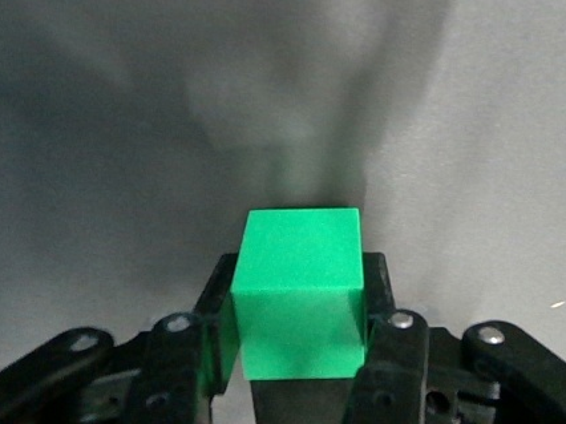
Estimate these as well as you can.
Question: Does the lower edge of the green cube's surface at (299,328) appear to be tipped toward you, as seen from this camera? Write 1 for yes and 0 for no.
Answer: 0

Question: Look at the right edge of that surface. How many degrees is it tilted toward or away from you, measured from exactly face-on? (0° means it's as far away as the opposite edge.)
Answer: 6 deg toward me

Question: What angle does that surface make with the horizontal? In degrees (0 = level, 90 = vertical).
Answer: 9 deg

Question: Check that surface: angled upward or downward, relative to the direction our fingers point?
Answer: downward

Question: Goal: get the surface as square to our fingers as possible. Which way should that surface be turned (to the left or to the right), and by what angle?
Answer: turn it 1 deg to the right

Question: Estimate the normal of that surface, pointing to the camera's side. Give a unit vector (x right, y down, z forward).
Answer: [-0.10, 0.53, -0.84]

